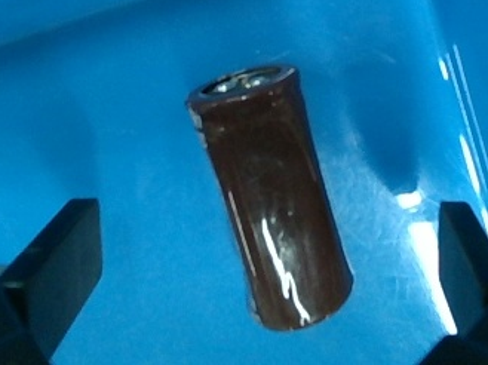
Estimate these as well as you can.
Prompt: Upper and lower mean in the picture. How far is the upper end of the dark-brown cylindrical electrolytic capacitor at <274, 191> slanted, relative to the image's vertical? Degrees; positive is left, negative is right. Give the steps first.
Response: Ends: upper <237, 72>; lower <315, 322>
Result: 17

